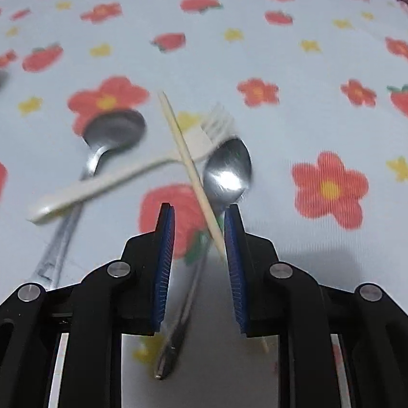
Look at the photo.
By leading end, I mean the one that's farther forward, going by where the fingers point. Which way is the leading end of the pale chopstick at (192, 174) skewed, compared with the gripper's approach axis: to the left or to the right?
left

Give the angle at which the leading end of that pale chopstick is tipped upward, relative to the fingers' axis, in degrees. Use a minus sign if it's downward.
33

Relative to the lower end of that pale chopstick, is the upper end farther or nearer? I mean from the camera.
farther

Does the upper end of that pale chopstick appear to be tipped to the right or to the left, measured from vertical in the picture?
left

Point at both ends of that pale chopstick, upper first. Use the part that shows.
(160, 91) and (226, 258)

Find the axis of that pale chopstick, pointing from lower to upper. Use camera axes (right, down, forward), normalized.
[-0.32, -0.82, 0.46]

